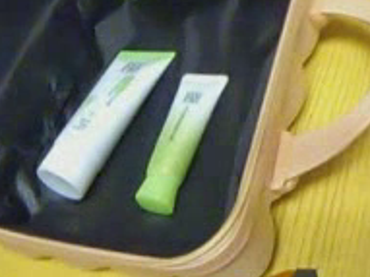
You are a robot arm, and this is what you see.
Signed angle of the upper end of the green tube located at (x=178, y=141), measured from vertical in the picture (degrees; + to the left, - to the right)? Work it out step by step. Ends: upper (x=210, y=69); lower (x=150, y=213)
Result: -22
